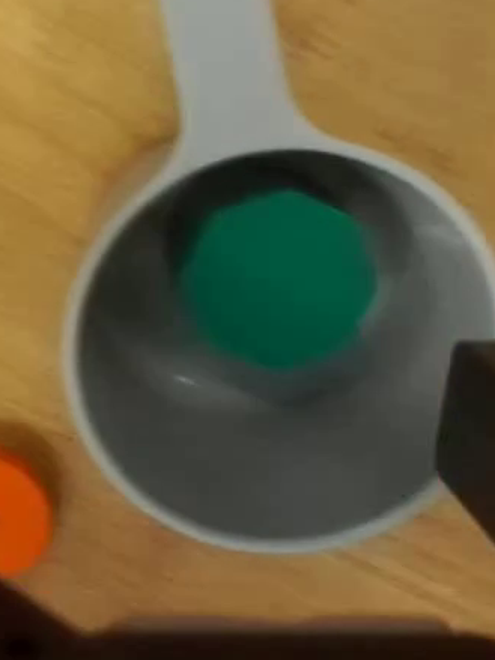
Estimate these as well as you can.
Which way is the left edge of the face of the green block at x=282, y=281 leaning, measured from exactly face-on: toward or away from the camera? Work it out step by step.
Normal (right, down, forward): (0.19, 0.45, -0.87)
Result: toward
